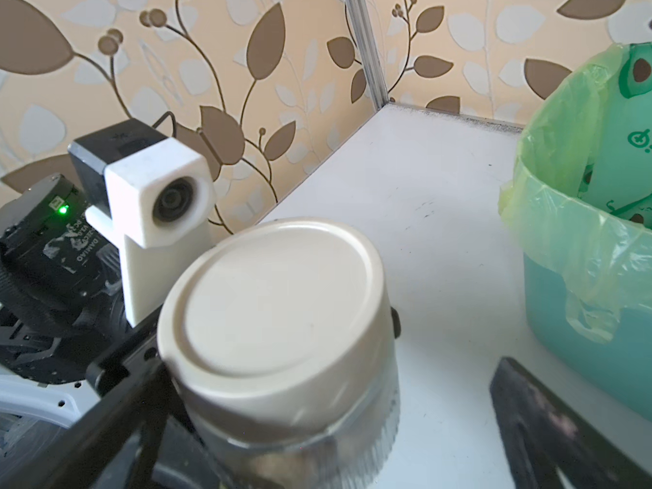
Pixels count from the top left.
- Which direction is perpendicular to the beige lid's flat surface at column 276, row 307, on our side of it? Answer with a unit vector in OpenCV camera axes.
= [-0.18, -0.73, -0.66]
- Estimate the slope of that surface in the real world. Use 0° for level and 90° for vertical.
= 11°
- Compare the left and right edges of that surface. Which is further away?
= The left edge
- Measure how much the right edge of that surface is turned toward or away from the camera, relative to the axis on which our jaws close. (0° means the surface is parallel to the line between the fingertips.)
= Toward the camera by 11°
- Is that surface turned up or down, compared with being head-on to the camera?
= Up
